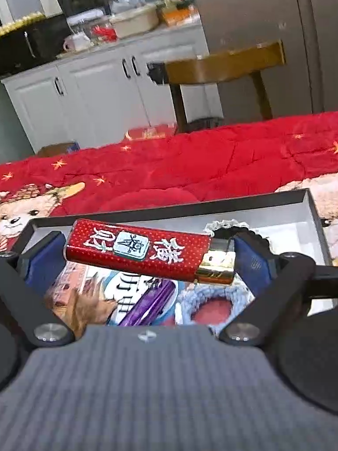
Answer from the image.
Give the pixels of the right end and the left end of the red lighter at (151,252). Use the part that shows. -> (235,264) and (67,236)
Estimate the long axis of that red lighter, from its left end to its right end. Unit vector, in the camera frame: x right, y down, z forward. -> x=0.98, y=0.15, z=-0.09
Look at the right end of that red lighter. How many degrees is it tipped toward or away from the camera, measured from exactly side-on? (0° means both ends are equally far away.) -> 8° toward the camera
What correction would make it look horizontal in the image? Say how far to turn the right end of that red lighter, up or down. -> turn it 9° up
